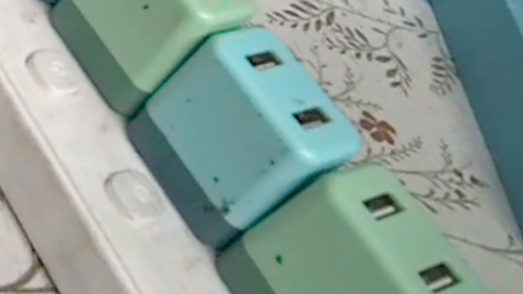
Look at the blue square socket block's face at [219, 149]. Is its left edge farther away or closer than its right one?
farther away
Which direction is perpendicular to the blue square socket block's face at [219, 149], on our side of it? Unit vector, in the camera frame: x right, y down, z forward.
x=-0.57, y=0.21, z=-0.79
